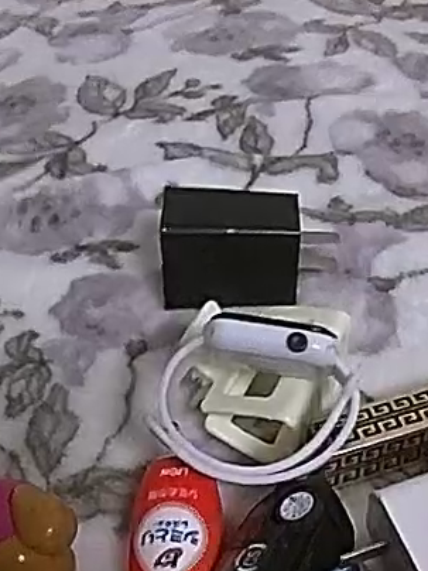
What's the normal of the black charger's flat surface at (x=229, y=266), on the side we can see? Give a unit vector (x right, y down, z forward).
x=0.02, y=0.62, z=-0.78

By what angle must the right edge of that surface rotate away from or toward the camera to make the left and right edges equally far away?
turn it toward the camera by 2 degrees

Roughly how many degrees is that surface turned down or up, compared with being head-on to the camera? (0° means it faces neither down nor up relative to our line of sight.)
down by 37 degrees

